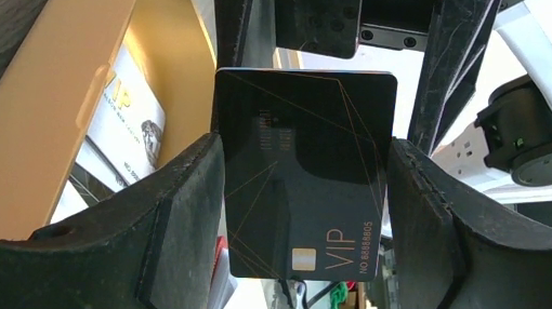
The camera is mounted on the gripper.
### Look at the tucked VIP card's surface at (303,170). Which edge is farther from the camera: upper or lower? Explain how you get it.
Normal (right, down, forward): (-0.06, 0.58, -0.81)
Result: the lower edge

